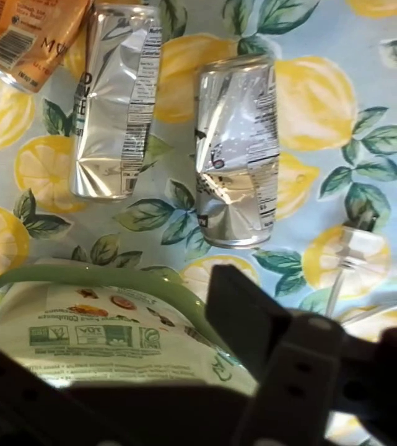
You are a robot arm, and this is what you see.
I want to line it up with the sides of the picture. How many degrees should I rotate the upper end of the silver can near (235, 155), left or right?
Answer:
Turn it 2° left.
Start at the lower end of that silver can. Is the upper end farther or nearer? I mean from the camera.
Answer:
Nearer.
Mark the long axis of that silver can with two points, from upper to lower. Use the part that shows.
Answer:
(238, 56) and (232, 248)
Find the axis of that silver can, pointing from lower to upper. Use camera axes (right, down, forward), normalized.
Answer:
(0.00, -0.94, -0.35)
